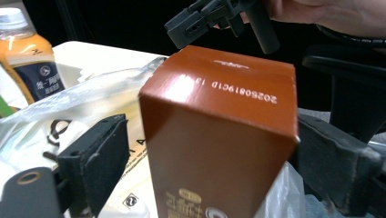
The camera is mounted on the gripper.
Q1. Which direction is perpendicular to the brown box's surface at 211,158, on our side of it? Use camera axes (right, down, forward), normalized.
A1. x=-0.36, y=0.57, z=-0.74

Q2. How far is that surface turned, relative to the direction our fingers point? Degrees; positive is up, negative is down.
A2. -20

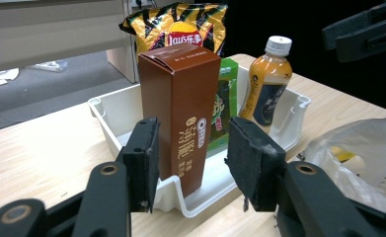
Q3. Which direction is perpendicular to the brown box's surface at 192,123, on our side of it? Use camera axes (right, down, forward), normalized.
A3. x=0.64, y=0.49, z=-0.59

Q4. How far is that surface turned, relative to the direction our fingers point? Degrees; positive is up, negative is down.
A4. -20

